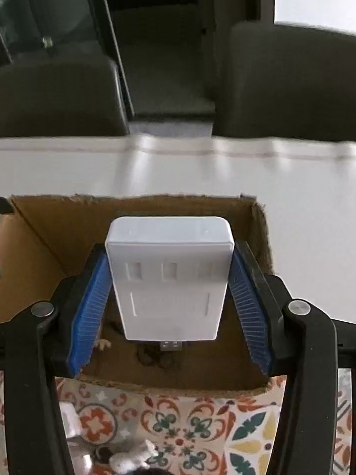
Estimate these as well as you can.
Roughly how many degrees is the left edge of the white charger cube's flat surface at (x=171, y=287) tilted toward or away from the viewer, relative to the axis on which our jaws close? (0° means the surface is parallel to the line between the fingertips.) 0°
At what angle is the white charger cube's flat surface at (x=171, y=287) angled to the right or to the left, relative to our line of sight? 0°
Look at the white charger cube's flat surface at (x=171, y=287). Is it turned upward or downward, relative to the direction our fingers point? down
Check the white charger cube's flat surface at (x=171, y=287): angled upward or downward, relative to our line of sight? down
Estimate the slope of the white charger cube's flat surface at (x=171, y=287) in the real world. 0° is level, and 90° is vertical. 70°
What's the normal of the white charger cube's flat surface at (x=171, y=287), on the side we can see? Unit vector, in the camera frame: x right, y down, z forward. x=0.02, y=0.66, z=-0.75
